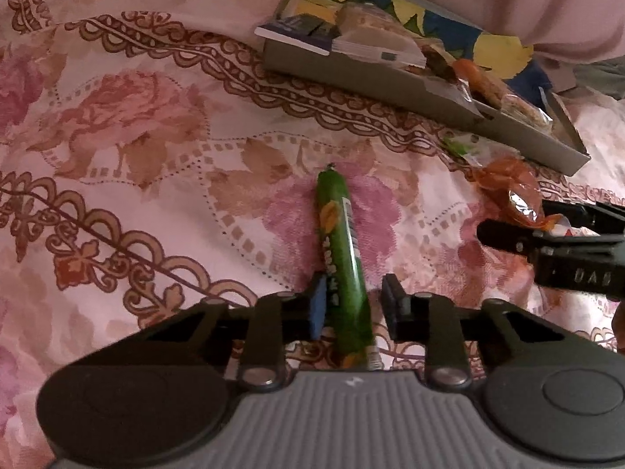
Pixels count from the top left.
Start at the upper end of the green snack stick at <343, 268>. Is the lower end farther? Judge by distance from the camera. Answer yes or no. no
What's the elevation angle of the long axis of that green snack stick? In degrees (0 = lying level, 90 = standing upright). 5 deg
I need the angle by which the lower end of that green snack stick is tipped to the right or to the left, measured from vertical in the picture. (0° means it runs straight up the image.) 9 deg right
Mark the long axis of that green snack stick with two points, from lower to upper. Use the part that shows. <359, 372> and <328, 164>
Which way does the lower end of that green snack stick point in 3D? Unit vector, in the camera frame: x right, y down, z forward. (0.07, 0.82, -0.57)
